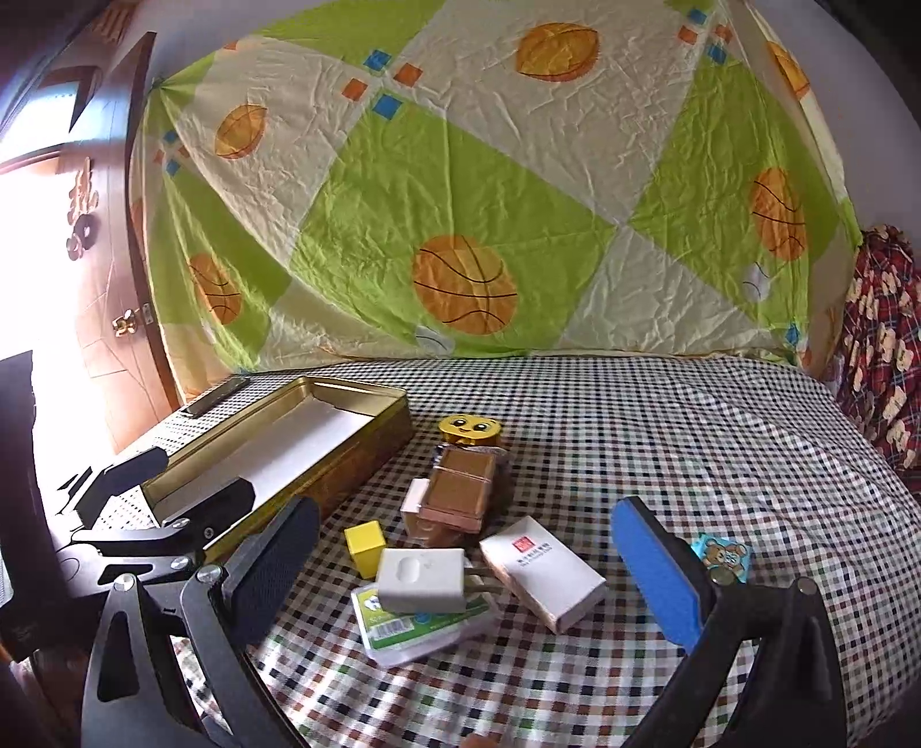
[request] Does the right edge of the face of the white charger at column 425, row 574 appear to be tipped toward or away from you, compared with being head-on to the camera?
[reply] Toward.
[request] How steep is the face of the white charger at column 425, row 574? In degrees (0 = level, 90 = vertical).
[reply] 1°.
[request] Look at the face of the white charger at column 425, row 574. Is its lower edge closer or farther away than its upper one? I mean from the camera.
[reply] Closer.
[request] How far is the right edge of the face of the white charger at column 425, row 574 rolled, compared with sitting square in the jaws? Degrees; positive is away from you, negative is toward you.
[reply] -5
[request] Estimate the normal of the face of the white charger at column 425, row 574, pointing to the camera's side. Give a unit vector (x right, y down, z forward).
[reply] (-0.09, -0.92, -0.39)
